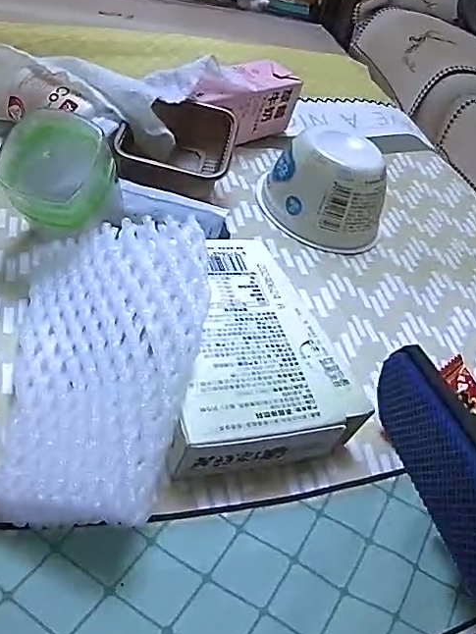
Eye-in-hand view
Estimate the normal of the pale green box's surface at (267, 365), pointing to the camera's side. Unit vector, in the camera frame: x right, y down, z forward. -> [0.29, -0.66, -0.69]
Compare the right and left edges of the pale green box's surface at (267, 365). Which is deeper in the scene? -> the right edge
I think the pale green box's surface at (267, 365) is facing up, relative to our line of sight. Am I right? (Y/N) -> Y
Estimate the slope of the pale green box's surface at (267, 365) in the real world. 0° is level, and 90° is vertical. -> 1 degree
